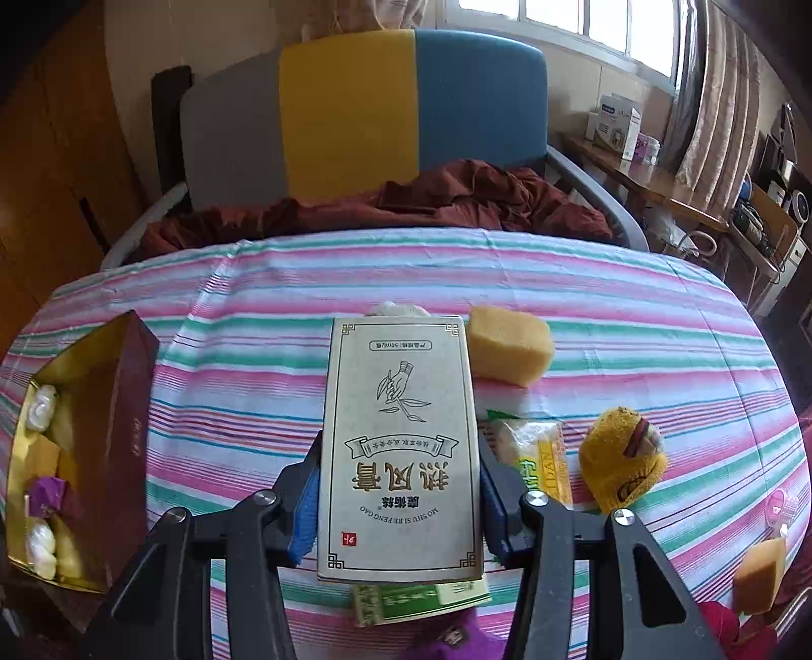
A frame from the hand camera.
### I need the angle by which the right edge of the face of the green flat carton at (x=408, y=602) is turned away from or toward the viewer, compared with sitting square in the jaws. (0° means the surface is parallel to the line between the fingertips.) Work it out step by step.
Normal (right, down, forward): (-0.03, -0.74, -0.67)
Line between the fingertips: (1.00, 0.00, 0.02)
Result: toward by 3°

